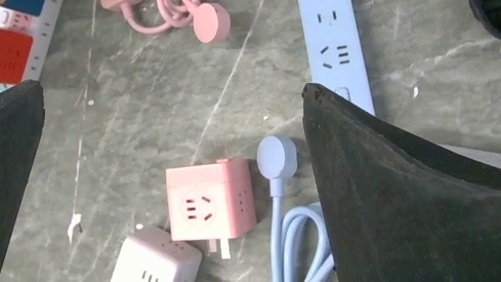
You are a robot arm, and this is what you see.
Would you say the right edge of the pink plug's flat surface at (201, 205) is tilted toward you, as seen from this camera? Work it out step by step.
Normal (right, down, forward): [-0.28, 0.04, -0.96]
Result: yes
